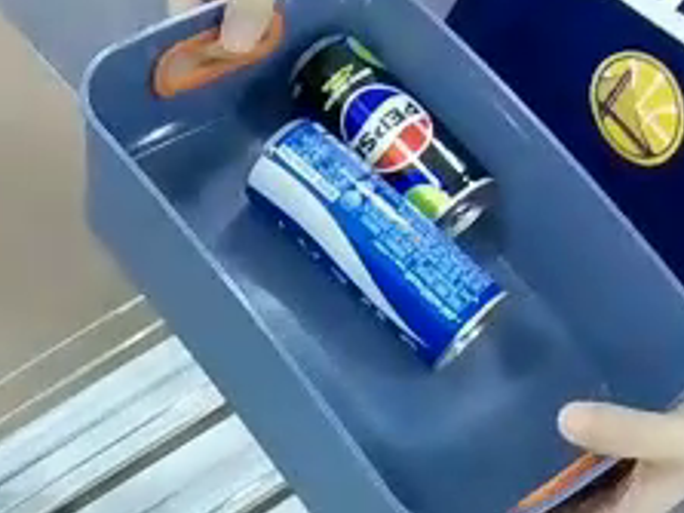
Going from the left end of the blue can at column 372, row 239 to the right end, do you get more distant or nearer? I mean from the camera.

nearer

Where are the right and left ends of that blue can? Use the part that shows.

column 476, row 335 and column 264, row 147

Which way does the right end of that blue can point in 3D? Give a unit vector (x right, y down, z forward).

[0.72, 0.65, -0.26]

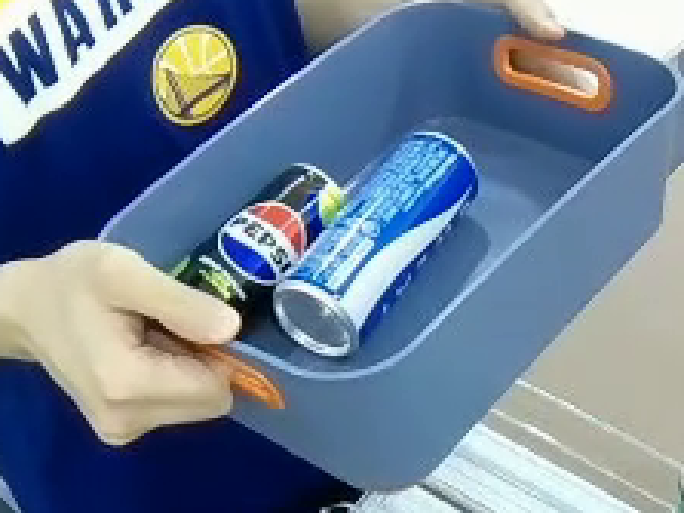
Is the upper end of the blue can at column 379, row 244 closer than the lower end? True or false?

false

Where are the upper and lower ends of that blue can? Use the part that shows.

column 460, row 144 and column 300, row 345

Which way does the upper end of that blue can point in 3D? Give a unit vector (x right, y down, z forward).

[0.55, -0.69, 0.47]

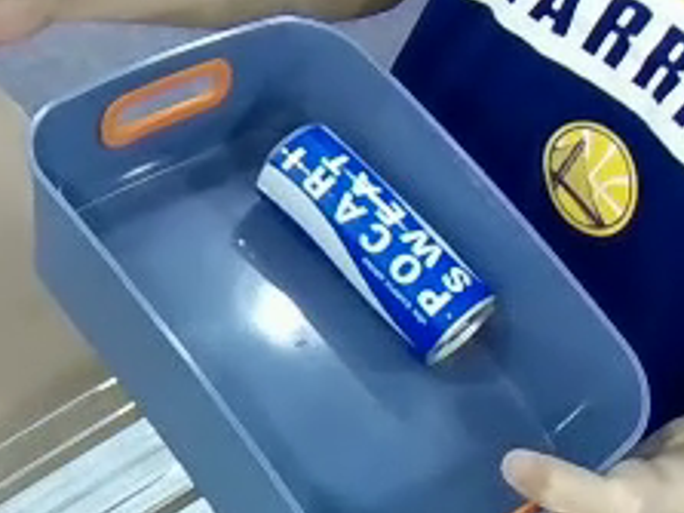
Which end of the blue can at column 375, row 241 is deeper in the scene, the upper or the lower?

the upper end

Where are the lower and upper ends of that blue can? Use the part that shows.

column 467, row 342 and column 279, row 143

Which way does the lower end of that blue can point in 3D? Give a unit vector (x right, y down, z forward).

[0.65, 0.71, -0.29]

